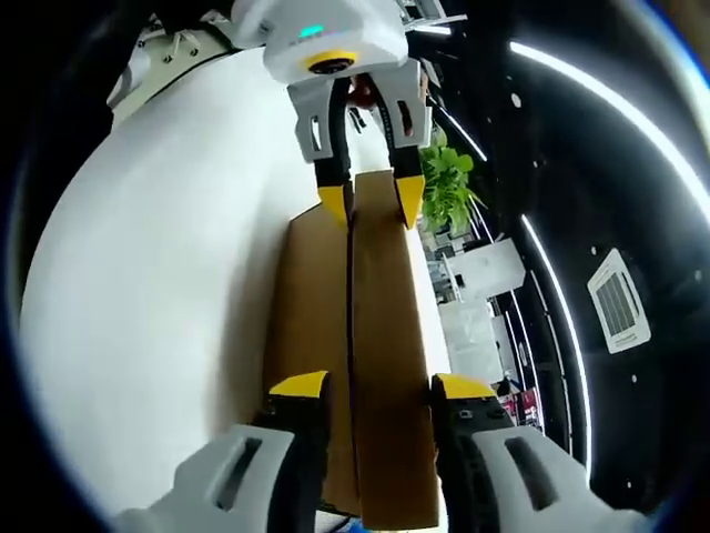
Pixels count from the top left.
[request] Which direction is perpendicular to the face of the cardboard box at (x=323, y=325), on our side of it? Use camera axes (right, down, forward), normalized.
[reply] [-0.57, -0.50, -0.65]
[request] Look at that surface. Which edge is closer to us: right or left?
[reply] Right
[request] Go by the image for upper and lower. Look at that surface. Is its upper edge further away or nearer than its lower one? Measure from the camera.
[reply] Further away
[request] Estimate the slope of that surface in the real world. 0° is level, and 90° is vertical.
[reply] 88 degrees
